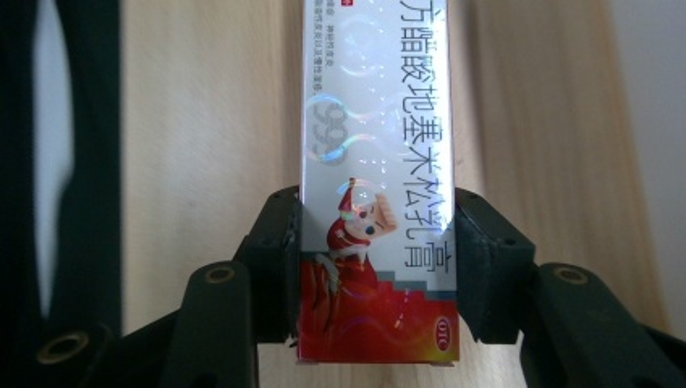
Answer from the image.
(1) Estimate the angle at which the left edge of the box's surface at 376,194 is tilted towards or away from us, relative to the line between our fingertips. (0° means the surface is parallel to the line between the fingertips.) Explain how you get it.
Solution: Normal (right, down, forward): x=-0.03, y=-0.17, z=-0.99
Line between the fingertips: x=1.00, y=0.01, z=0.01
Result: away by 2 degrees
